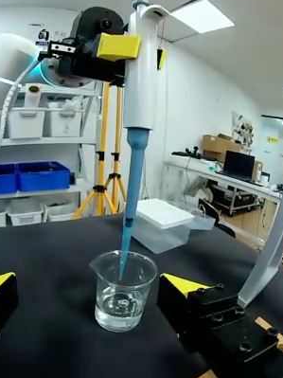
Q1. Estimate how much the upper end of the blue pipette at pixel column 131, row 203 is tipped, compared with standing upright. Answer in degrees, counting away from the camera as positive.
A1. -3

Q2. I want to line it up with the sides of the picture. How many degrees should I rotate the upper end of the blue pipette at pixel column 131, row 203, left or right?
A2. Turn it left by 8 degrees

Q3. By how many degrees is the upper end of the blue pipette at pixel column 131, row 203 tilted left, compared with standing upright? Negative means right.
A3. -2

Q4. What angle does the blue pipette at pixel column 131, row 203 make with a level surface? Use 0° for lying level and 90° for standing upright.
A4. 86 degrees

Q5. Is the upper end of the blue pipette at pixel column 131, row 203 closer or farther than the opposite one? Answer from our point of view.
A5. Closer

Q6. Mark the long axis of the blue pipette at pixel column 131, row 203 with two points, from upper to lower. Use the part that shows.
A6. column 139, row 128 and column 119, row 278

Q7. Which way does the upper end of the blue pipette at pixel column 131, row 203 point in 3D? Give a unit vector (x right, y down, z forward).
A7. x=0.13, y=-0.95, z=-0.27

